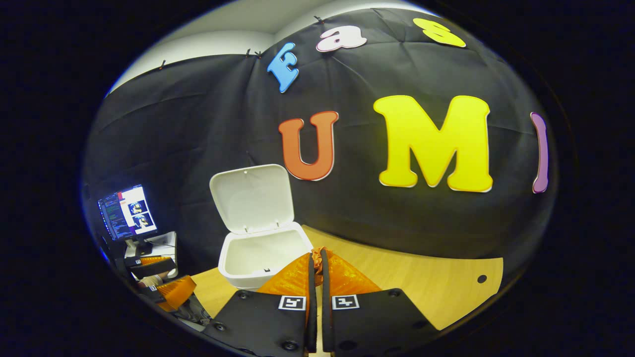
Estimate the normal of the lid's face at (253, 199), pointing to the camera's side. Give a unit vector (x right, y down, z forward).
(0.36, 0.26, -0.90)
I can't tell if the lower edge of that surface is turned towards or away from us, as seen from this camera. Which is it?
away from us
